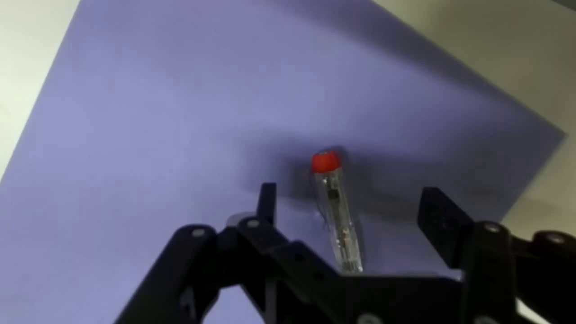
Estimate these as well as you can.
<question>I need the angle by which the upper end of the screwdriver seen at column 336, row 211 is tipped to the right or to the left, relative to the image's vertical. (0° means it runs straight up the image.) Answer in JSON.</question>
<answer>{"direction": "left", "degrees": 15}</answer>
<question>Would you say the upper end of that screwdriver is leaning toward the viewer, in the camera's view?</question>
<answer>yes</answer>
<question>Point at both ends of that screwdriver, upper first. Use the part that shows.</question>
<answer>column 321, row 152 and column 353, row 274</answer>
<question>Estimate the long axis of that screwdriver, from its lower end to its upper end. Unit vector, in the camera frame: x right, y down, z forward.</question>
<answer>(-0.27, -0.94, -0.23)</answer>
